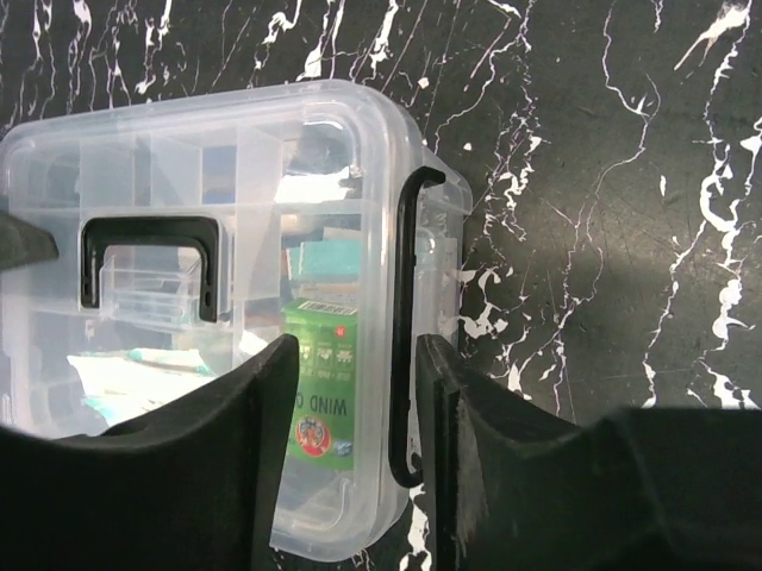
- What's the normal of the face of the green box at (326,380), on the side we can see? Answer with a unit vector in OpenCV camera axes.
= (-0.38, 0.04, -0.92)
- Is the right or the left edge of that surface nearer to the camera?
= Right
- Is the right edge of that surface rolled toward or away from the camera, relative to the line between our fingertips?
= Toward
